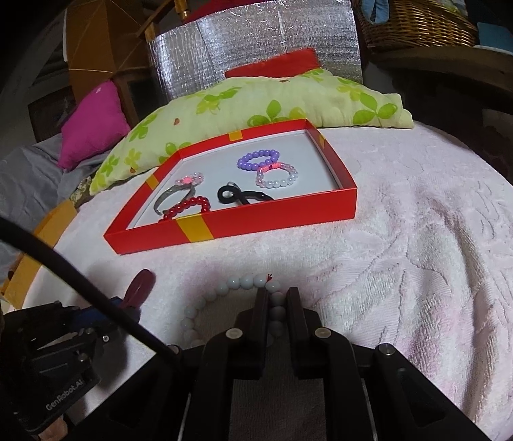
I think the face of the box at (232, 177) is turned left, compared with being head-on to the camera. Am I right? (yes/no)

yes

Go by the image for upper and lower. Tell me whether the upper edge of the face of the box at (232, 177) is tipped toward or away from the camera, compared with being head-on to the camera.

away from the camera

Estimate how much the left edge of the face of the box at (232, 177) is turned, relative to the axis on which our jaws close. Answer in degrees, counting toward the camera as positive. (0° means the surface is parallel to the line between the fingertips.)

-10

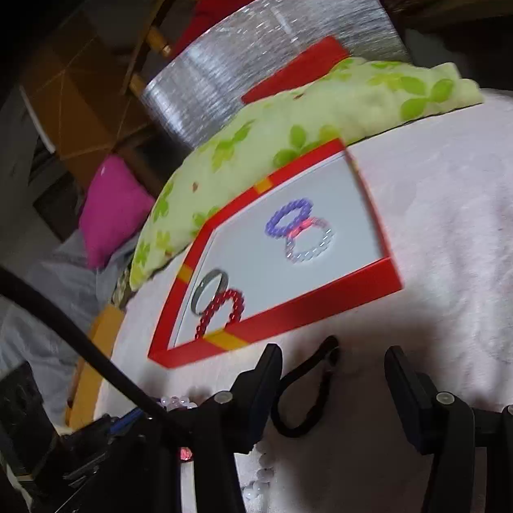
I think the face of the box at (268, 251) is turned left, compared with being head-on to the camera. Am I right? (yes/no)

yes

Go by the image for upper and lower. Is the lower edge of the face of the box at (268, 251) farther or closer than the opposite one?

closer

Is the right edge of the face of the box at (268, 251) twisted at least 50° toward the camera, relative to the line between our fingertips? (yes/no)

no

